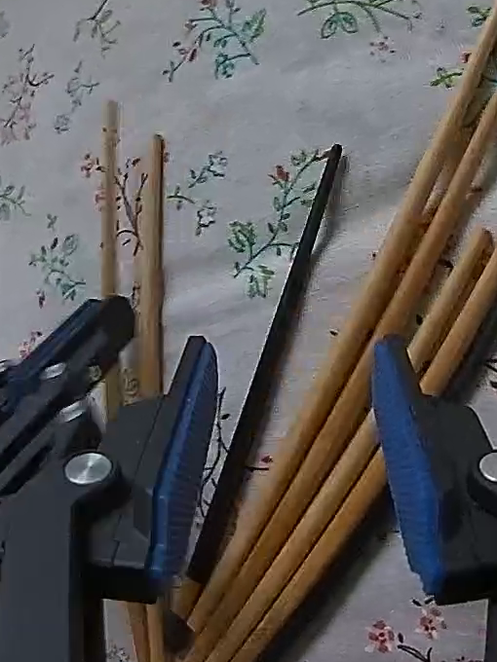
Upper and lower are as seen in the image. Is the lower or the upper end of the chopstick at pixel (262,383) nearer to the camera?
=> upper
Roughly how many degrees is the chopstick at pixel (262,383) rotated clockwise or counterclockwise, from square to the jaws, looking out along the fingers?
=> clockwise by 18°
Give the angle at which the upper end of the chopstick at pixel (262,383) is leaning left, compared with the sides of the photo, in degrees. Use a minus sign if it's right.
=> -18
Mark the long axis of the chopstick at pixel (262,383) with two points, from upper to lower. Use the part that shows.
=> (339,144) and (184,618)
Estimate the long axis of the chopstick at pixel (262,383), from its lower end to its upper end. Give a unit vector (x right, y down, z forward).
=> (0.29, -0.93, -0.22)
